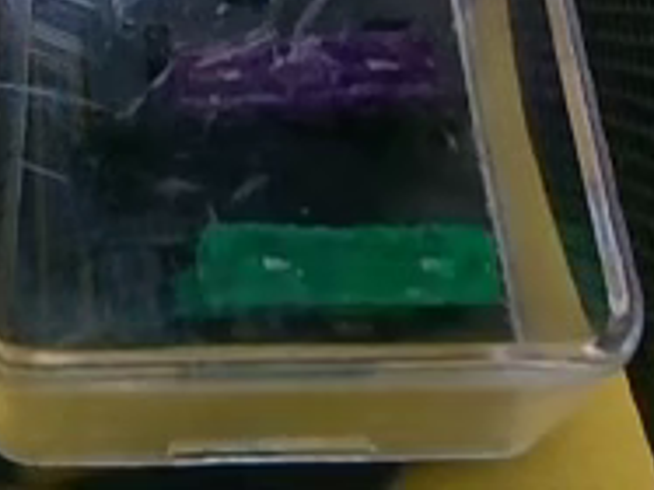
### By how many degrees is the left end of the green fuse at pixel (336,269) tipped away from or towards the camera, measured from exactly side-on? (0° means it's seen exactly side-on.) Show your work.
Ends: left (179,273); right (497,264)
Axis, right to left (right, down, forward): x=-0.99, y=0.05, z=-0.10
Result: Towards the camera by 6 deg

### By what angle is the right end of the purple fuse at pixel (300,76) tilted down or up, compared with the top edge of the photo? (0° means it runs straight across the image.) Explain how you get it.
Ends: right (440,65); left (162,88)
Result: Up by 5 deg

